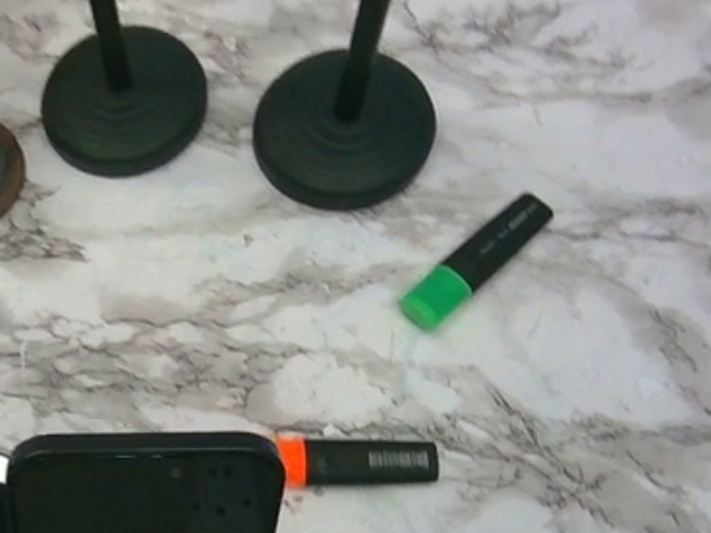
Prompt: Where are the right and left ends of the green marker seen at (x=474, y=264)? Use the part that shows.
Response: (x=545, y=203) and (x=409, y=319)

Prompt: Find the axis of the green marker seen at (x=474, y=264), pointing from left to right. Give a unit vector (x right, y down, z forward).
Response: [0.68, -0.57, 0.46]

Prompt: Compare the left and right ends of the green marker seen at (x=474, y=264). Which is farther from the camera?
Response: The right end.

